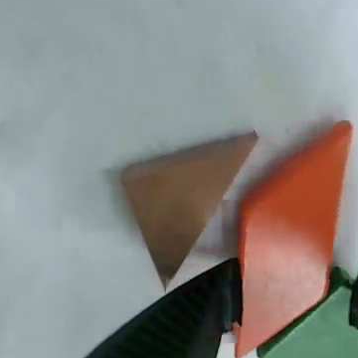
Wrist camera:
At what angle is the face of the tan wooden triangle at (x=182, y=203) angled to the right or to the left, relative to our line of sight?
To the left by 1°.
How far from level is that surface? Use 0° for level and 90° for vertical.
5°.
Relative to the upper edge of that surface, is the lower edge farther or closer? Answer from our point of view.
Farther.
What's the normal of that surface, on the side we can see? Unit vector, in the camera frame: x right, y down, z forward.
(-0.03, 0.39, -0.92)
